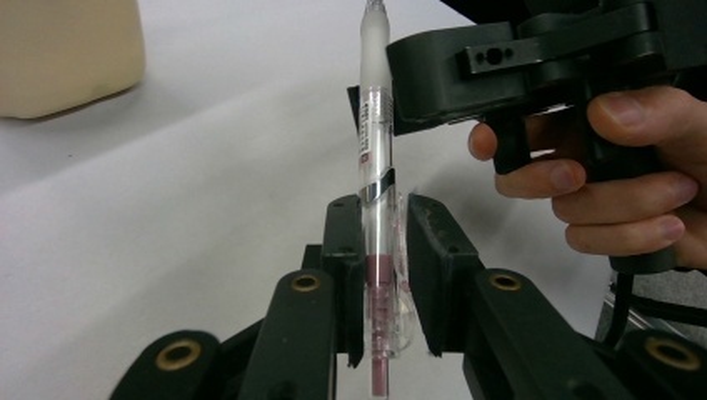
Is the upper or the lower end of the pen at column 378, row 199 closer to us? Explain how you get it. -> Ends: upper column 373, row 0; lower column 382, row 397
Axis, lower to upper (right, down, forward): (0.01, -0.92, 0.38)
Result: Lower.
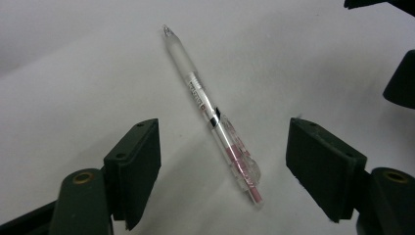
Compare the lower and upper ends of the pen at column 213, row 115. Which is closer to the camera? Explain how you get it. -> Ends: lower column 264, row 202; upper column 162, row 27
Axis, upper to lower (right, down, forward): (0.46, 0.82, -0.34)
Result: Lower.
